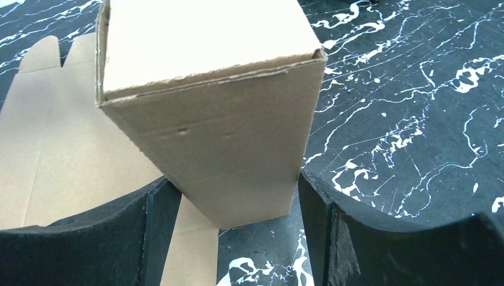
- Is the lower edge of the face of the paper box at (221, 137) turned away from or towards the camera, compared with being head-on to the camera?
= Away.
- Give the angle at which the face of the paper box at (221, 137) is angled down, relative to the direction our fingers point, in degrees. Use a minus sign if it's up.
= 11
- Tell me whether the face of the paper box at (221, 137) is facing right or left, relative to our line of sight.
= Right.
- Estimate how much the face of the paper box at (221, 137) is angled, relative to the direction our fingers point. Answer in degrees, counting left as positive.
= -11
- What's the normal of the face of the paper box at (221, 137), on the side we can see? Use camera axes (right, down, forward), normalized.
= (0.20, 0.85, -0.49)
